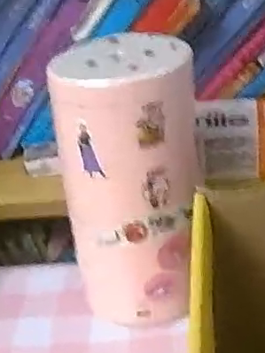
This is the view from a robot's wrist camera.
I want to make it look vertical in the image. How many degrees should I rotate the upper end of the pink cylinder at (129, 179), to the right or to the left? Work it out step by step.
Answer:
Ends: upper (125, 34); lower (140, 325)
Result: Turn it 3° right.
